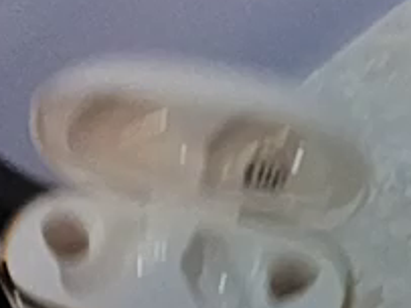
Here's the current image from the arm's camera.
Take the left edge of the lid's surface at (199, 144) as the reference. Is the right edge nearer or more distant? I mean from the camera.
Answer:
Nearer
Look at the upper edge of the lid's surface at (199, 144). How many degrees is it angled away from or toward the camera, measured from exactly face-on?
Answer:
34 degrees toward
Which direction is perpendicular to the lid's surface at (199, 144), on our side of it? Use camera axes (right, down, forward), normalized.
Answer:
x=-0.26, y=0.55, z=-0.80
